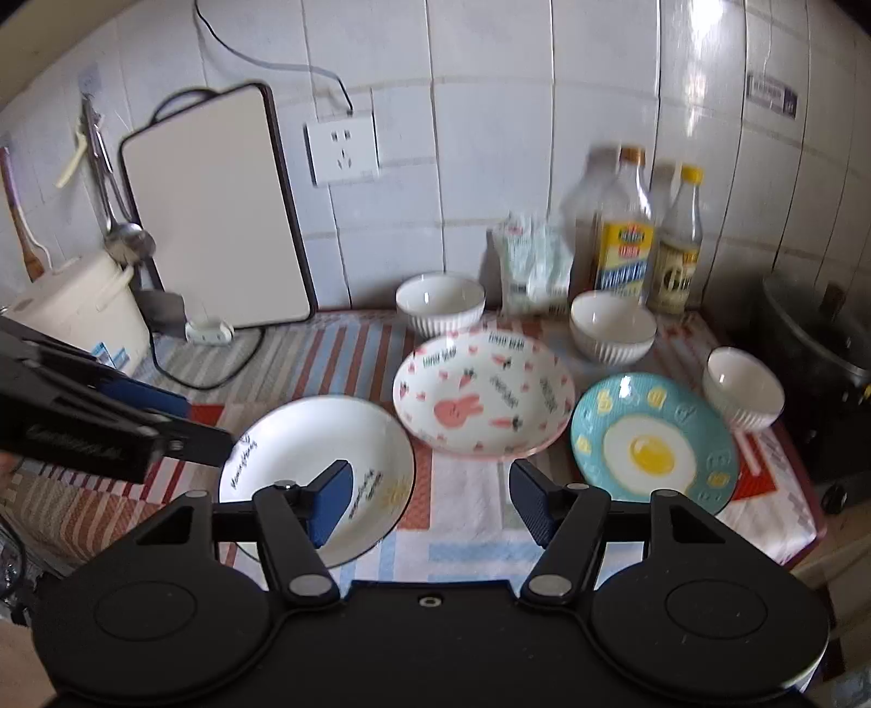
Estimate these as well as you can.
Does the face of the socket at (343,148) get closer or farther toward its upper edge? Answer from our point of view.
Closer.

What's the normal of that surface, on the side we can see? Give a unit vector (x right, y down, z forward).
[0.02, 0.65, -0.76]

